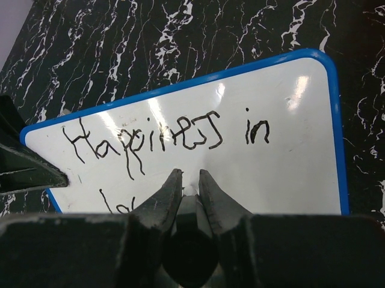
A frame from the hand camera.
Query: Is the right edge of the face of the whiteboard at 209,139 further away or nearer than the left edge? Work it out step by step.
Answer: Normal (right, down, forward): x=-0.26, y=0.34, z=-0.91
Result: nearer
